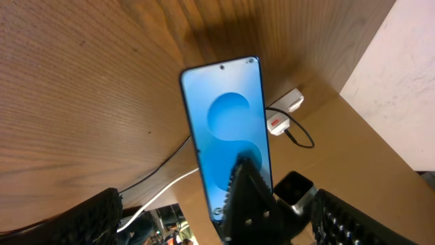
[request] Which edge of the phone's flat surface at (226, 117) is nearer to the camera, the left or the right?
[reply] Left
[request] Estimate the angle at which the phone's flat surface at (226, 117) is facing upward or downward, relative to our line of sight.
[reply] Down by 18 deg
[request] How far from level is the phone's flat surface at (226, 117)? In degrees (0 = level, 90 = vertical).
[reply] 45 deg
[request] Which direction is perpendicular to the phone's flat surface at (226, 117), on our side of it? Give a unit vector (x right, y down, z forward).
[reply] (0.31, 0.31, -0.90)
